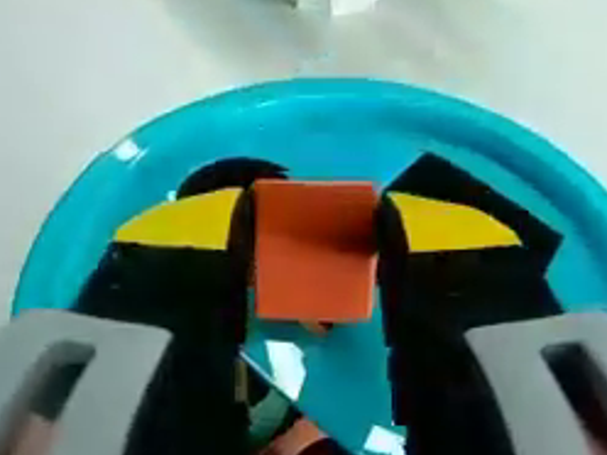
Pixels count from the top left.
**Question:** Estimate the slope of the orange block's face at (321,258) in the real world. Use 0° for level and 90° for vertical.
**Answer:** 38°

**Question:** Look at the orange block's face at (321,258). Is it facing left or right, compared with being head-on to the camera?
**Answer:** right

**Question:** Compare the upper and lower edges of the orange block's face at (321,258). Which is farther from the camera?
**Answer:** lower

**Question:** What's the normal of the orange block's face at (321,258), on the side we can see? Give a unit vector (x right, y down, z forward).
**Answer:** (0.13, 0.11, -0.99)

